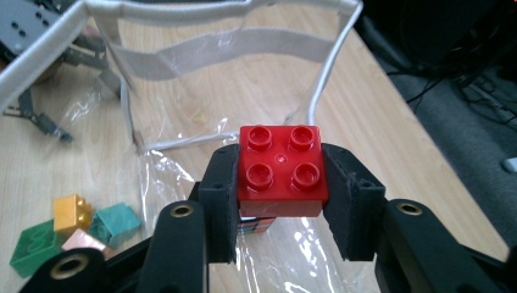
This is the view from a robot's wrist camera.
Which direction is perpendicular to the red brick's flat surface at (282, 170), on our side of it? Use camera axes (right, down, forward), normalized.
[0.00, -0.58, -0.82]
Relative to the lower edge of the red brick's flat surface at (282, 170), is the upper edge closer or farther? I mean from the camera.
farther
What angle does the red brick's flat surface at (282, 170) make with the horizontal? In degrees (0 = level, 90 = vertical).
11 deg
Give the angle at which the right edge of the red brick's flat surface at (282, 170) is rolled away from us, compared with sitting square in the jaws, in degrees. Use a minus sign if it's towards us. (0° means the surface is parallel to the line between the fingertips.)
-1
